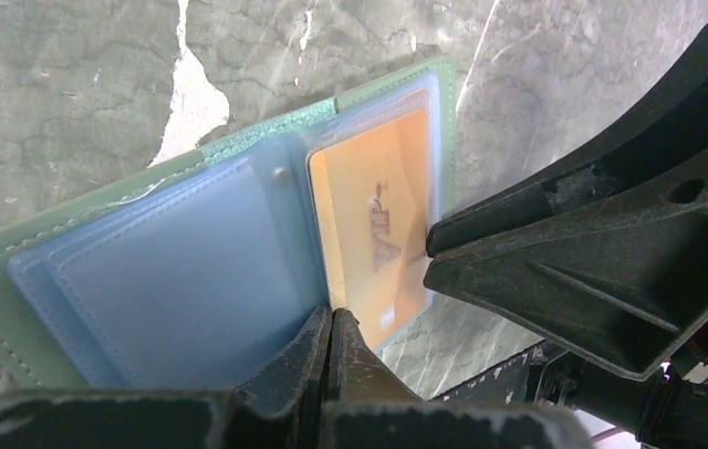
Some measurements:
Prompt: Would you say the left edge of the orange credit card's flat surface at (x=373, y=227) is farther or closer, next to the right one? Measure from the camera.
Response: Closer.

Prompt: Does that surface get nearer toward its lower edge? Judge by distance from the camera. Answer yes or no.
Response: No.

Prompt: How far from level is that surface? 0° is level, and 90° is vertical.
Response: 2 degrees.

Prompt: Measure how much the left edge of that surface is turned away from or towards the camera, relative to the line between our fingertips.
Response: 46 degrees towards.

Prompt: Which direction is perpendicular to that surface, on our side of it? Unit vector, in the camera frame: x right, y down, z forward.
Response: x=0.71, y=0.22, z=-0.67

